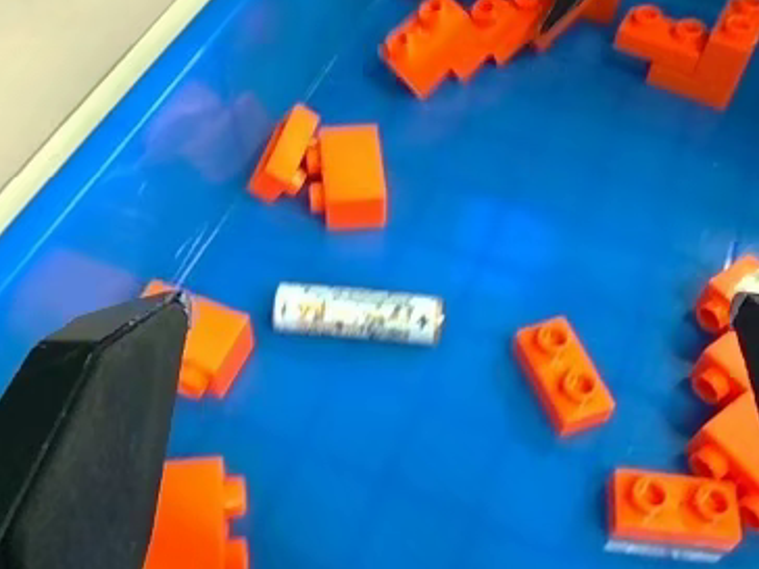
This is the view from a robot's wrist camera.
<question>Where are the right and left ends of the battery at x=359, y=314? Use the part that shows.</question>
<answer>x=443, y=321 and x=275, y=307</answer>
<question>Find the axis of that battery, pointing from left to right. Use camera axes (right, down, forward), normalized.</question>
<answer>(0.99, 0.08, -0.07)</answer>
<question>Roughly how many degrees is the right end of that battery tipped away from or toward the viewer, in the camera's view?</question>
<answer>Toward by 5°.</answer>
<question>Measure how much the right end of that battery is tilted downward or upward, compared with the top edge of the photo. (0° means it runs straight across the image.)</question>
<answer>Down by 5°.</answer>
